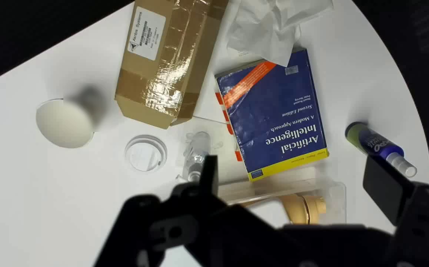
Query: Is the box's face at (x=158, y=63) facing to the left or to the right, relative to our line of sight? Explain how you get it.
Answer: Normal (right, down, forward): (-0.12, 0.33, -0.94)
Result: To the left.
